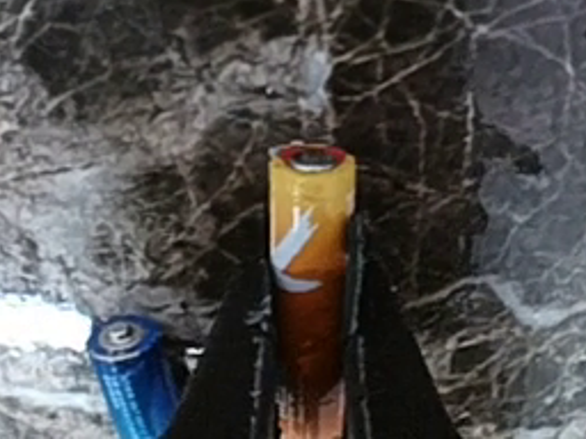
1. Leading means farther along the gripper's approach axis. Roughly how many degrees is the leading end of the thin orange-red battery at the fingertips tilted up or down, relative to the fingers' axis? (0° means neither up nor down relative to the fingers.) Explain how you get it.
Ends: upper (310,145); lower (311,435)
Axis, lower to upper (right, down, forward): (-0.01, -0.92, -0.40)
Fingers: (0.02, -0.76, 0.65)
Result: 64 degrees up
